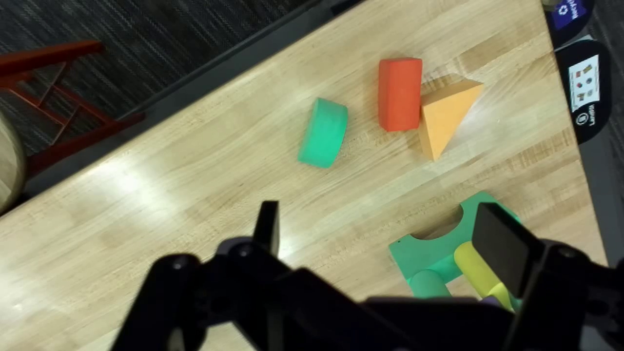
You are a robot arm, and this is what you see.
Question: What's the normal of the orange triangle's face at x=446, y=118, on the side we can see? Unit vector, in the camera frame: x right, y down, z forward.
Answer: [0.15, 0.37, -0.92]

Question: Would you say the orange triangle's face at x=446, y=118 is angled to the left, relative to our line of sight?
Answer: no

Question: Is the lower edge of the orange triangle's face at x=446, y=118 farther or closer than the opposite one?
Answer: farther

